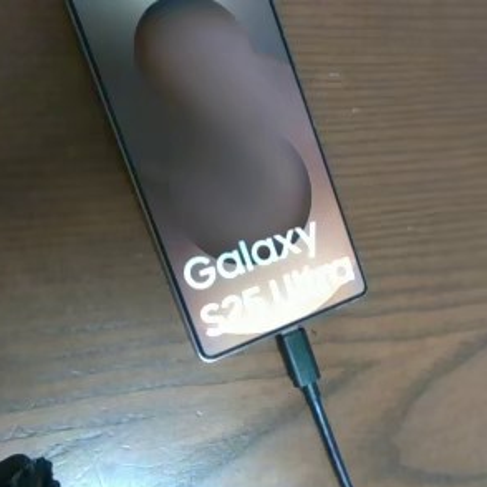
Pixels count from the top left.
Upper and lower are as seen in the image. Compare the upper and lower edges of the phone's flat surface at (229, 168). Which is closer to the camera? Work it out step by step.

Normal (right, down, forward): (0.28, -0.10, -0.95)
Result: the lower edge

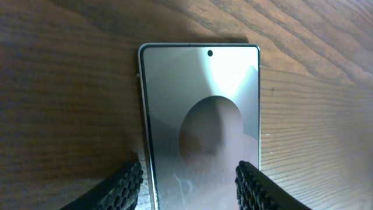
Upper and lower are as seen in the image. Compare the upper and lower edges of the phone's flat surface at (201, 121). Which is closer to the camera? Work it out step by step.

Normal (right, down, forward): (0.44, 0.13, -0.89)
Result: the upper edge

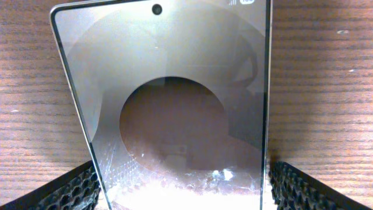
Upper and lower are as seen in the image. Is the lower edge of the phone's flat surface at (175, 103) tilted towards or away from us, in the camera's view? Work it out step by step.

Normal (right, down, forward): (0.00, 0.32, -0.95)
Result: away from us

